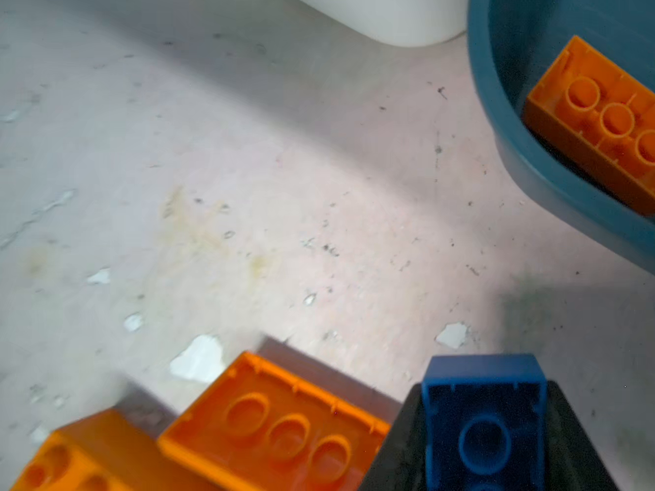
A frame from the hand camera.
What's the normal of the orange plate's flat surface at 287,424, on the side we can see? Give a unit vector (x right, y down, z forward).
(0.01, -0.65, -0.76)
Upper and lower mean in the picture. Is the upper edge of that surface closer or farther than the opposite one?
Farther.
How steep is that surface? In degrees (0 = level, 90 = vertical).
44°.
